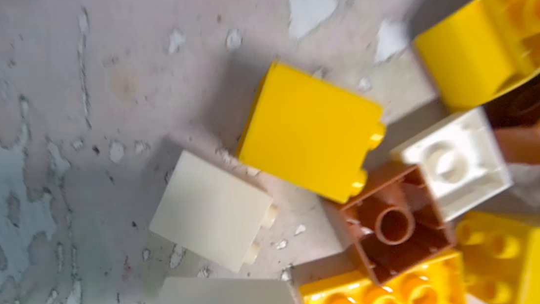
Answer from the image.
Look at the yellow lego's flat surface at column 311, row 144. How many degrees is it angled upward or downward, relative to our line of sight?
4 deg downward.

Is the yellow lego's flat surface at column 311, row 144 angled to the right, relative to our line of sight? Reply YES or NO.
YES

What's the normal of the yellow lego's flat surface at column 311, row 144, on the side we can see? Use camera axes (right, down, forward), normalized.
x=0.12, y=0.09, z=-0.99

